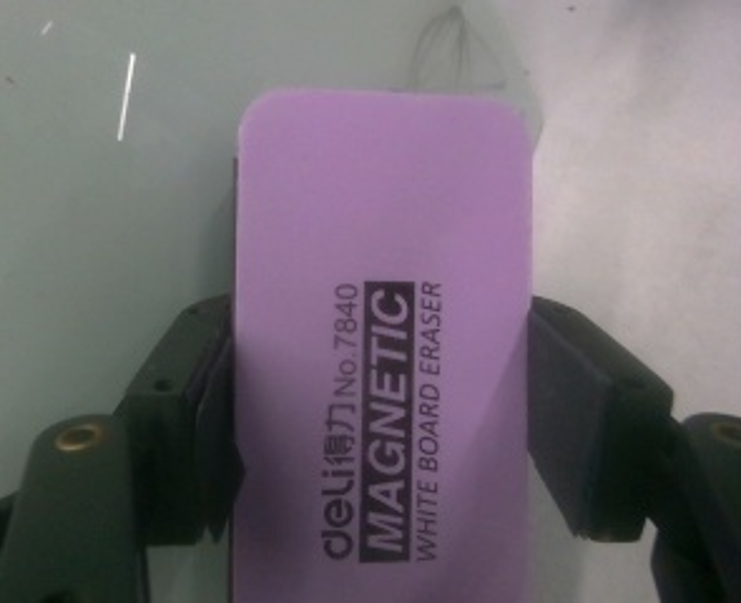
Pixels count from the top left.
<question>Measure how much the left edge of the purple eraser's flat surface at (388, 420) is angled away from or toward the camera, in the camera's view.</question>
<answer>Toward the camera by 12 degrees</answer>
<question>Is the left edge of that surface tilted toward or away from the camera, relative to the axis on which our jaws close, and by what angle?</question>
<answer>Toward the camera by 5 degrees</answer>
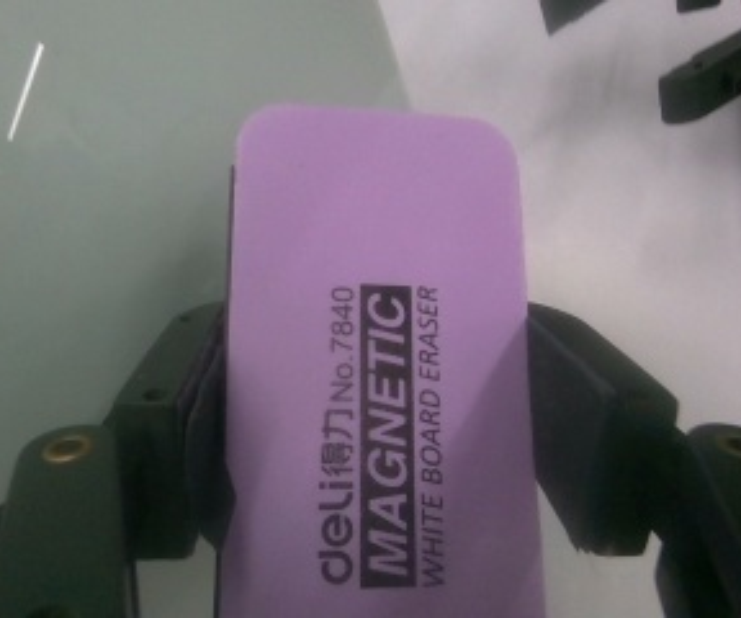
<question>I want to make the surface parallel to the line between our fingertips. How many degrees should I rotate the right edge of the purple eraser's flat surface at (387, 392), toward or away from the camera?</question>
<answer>Turn it toward the camera by 5 degrees</answer>
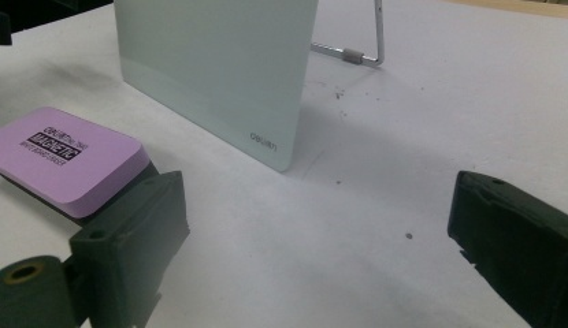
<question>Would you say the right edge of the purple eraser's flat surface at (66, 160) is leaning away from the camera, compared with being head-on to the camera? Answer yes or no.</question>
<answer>No</answer>
